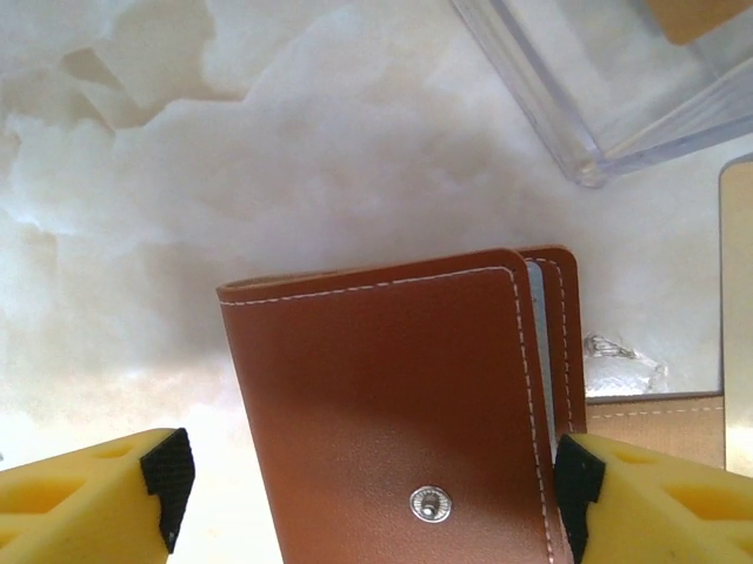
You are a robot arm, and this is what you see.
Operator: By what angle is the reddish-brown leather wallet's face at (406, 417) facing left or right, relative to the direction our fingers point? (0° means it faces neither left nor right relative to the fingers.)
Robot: left by 11 degrees
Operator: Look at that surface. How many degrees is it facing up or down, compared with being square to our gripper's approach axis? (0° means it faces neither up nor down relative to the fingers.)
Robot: up by 13 degrees
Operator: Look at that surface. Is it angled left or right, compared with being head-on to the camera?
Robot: left
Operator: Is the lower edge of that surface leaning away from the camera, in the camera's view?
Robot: yes
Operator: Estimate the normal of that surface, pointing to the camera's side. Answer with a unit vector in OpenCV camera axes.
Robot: (-0.19, 0.21, -0.96)
